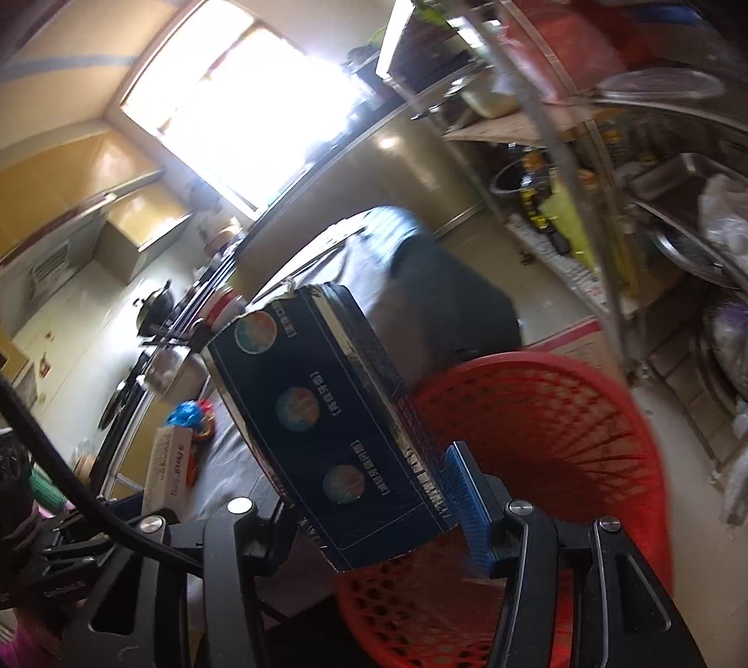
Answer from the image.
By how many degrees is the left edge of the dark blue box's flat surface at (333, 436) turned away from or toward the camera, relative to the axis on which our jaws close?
1° toward the camera
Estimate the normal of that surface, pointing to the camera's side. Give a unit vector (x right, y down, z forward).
[0.01, -0.06, -1.00]
